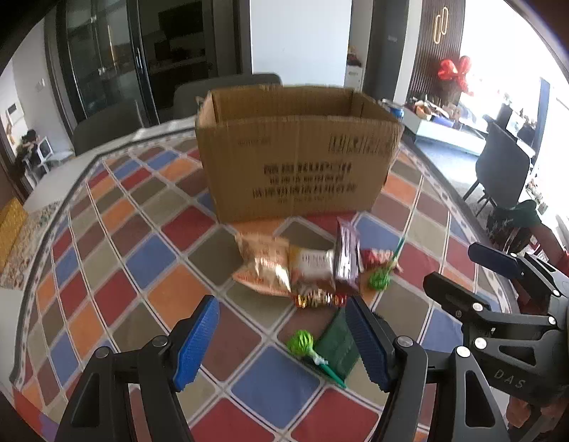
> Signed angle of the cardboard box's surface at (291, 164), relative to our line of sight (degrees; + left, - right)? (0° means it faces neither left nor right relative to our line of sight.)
-12
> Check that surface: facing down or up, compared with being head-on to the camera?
Down
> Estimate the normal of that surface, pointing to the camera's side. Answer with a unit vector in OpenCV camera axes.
[0.14, 0.76, -0.64]
